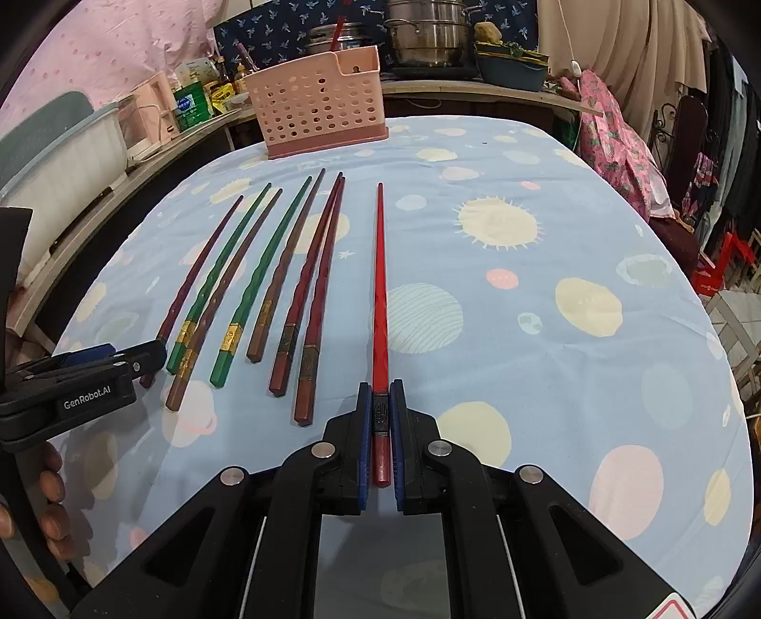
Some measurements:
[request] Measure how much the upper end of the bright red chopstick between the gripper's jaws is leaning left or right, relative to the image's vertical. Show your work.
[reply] Ends: upper (379,183); lower (381,486)
Result: 0 degrees
